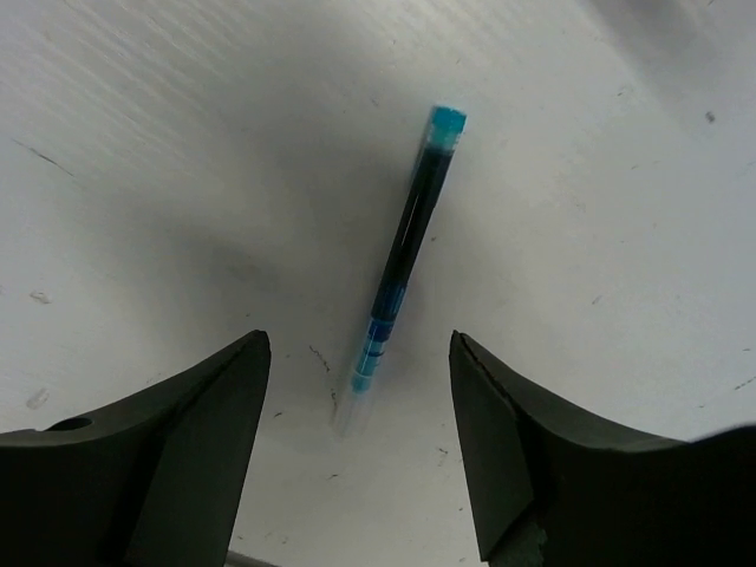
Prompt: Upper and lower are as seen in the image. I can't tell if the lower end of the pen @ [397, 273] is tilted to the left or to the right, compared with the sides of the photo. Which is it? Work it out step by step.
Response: Ends: lower [343, 434]; upper [451, 108]
Result: Left.

